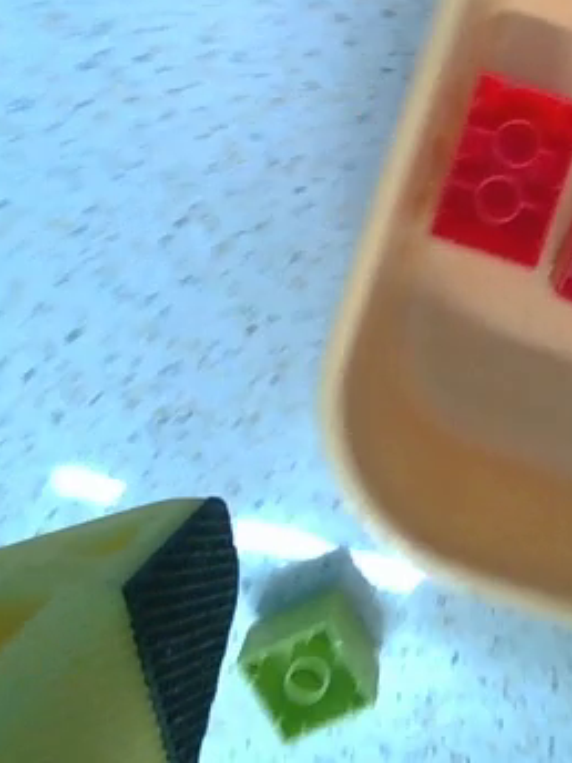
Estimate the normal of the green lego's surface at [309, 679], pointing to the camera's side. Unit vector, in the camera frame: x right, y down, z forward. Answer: (-0.14, 0.25, -0.96)
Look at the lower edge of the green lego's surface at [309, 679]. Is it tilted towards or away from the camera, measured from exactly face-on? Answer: Away from the camera.
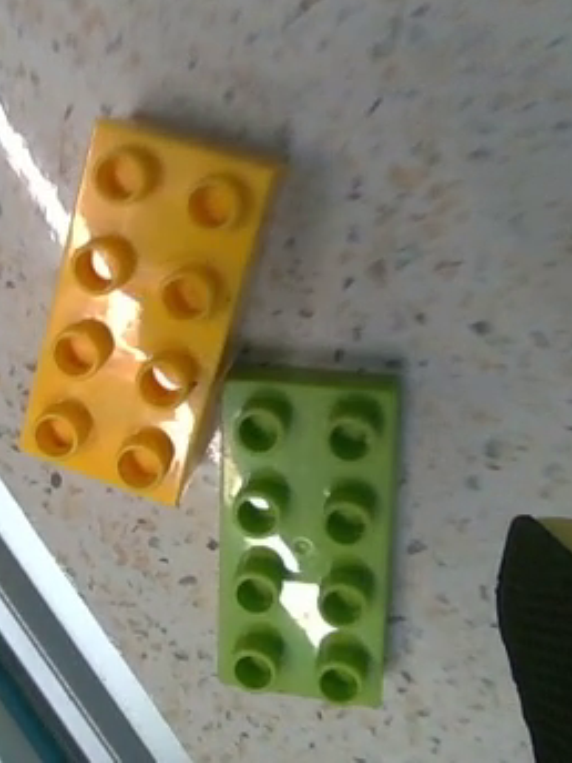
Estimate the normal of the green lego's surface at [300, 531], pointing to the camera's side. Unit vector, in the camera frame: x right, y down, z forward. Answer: (-0.10, 0.31, -0.95)
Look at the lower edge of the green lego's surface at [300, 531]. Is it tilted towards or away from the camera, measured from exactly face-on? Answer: Away from the camera.
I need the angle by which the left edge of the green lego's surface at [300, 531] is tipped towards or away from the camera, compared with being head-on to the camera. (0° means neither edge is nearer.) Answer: 6 degrees away from the camera.
